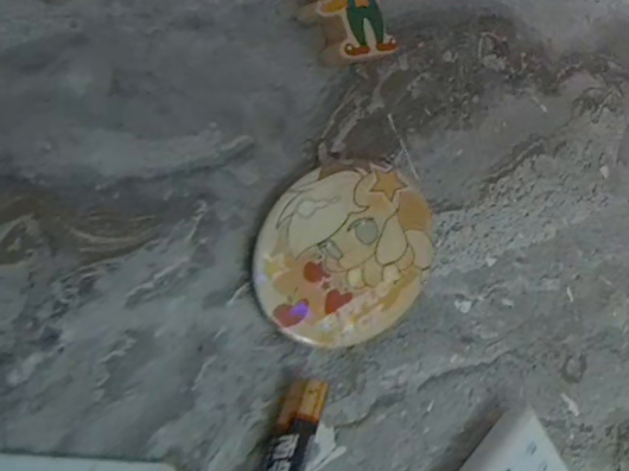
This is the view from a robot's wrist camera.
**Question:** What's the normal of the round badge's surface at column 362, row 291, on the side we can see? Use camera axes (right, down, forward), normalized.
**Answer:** [0.59, -0.13, -0.80]

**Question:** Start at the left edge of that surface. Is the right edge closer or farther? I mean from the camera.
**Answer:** farther

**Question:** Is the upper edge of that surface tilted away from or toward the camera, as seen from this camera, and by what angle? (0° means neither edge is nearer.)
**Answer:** 8 degrees away

